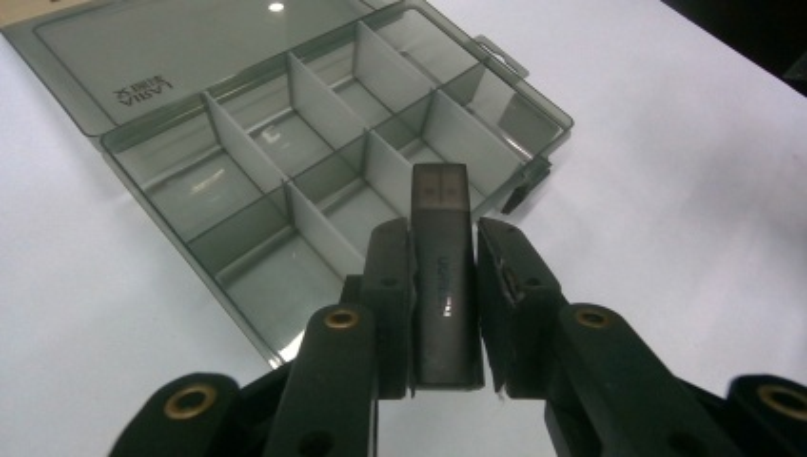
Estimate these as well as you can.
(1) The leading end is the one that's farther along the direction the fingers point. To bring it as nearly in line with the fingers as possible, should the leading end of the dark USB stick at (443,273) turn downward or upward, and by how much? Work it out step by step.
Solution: Ends: upper (438,163); lower (449,389)
Axis, lower to upper (right, down, forward): (0.00, -0.91, 0.42)
Fingers: (0.00, -0.30, 0.95)
Result: Turn it 48 deg down.
